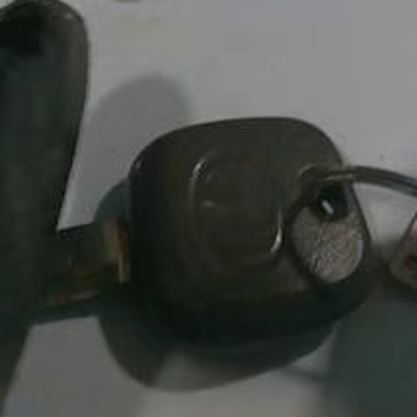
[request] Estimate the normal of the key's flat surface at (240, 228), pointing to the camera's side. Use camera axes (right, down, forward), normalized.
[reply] (0.12, -0.49, -0.86)
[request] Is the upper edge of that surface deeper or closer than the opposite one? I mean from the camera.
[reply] Deeper.
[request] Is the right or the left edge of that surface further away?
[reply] The right edge.
